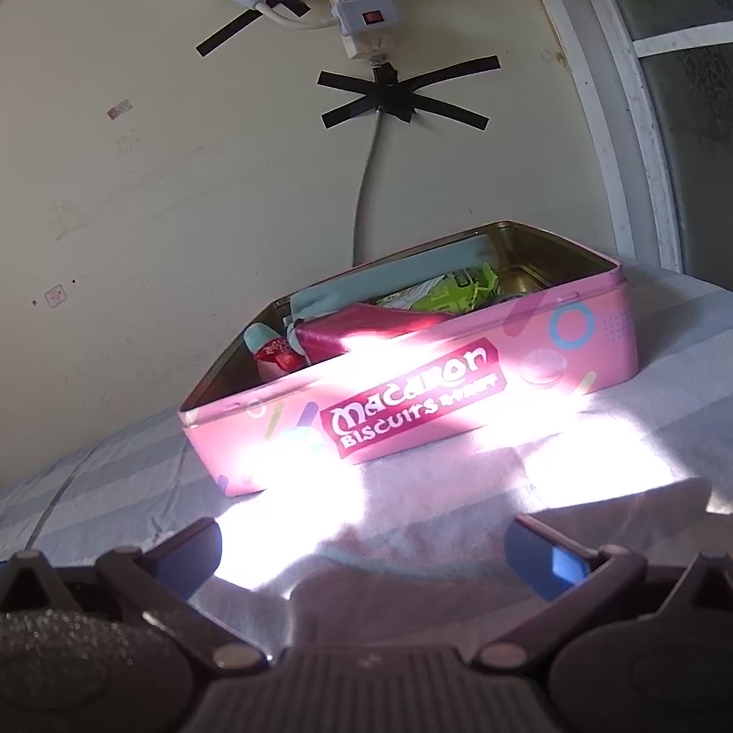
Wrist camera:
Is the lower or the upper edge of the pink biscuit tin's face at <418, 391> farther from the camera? lower
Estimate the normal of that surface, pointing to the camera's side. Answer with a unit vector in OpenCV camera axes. x=-0.04, y=0.40, z=-0.92
